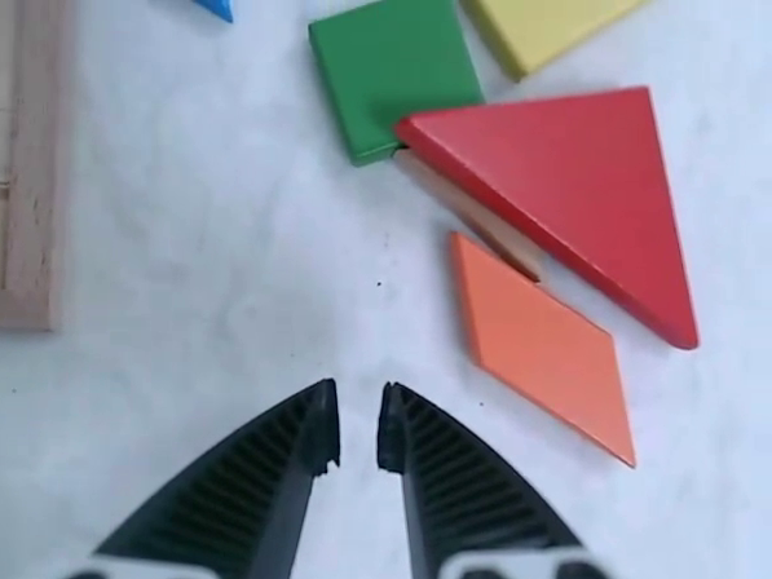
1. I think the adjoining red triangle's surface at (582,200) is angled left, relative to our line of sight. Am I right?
nope
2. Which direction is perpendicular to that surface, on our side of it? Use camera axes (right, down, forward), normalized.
(0.28, -0.06, -0.96)
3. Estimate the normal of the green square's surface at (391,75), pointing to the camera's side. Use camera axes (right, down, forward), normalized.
(0.09, -0.03, -1.00)
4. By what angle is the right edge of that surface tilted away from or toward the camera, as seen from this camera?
away by 6 degrees
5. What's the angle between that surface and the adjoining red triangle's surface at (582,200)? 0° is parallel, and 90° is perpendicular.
11 degrees
